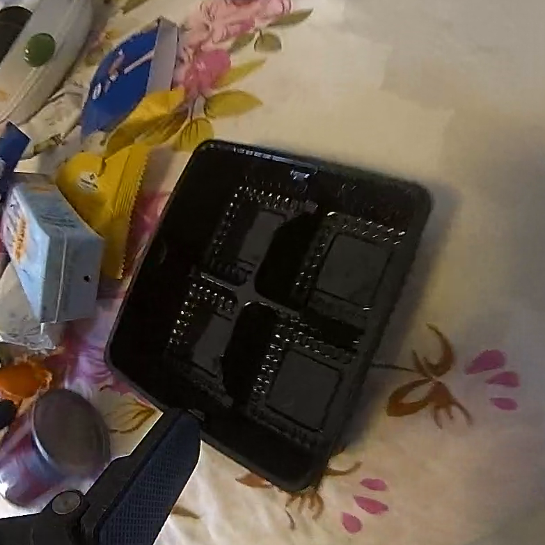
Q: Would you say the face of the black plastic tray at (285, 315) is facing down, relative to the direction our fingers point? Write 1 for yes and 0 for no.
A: 0
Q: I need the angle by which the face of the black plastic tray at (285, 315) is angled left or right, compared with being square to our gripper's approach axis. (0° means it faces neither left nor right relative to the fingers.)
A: 14° left.
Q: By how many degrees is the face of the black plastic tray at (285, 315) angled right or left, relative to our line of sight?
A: 25° left.
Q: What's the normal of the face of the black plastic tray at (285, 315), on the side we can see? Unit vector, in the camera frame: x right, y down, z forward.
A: [-0.45, -0.22, -0.87]
